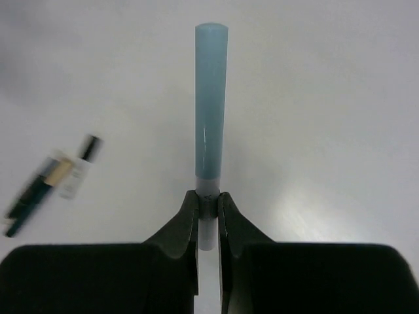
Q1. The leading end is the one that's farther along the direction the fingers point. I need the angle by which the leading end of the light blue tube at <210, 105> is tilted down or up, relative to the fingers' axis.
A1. up by 72°

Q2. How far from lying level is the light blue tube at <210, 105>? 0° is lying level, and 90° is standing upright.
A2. 38°

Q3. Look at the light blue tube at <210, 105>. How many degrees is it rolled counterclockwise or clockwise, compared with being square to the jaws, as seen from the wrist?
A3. clockwise by 1°

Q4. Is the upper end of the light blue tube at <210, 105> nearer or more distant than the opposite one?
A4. nearer

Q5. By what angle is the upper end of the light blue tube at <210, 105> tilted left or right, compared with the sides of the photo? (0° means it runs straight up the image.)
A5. 0°

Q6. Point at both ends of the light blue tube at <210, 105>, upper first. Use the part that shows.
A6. <210, 23> and <209, 179>

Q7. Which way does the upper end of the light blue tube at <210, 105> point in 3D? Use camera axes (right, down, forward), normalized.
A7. (0.01, -0.86, -0.51)

